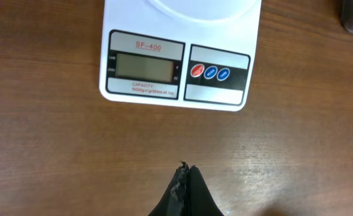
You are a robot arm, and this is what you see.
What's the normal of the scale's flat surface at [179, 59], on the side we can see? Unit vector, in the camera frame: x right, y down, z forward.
(0.21, 0.20, -0.96)
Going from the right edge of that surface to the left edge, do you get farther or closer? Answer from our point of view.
closer
